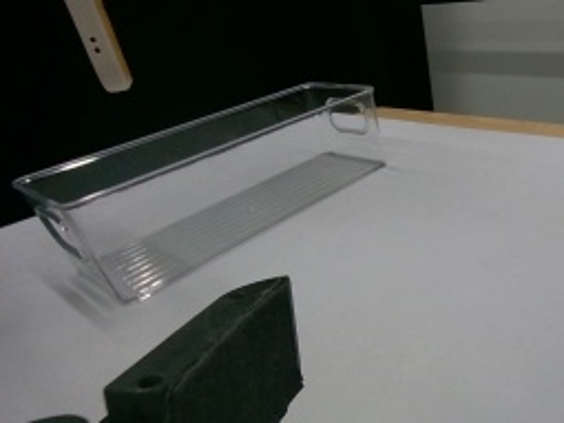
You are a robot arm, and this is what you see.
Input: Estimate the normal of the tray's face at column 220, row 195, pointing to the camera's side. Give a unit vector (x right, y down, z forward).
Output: [0.57, 0.16, -0.81]
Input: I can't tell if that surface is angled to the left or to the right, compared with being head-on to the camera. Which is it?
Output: Right.
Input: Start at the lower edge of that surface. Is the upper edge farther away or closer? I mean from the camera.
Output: Closer.
